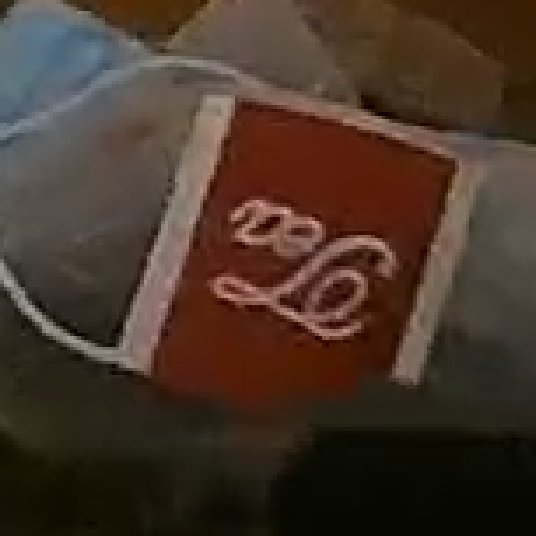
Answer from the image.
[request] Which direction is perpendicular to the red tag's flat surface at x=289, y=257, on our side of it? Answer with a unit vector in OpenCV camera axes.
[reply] [0.16, -0.29, -0.94]
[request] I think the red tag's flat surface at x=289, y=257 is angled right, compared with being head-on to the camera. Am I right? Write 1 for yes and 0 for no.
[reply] 1
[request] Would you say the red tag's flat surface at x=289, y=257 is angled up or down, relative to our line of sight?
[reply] up
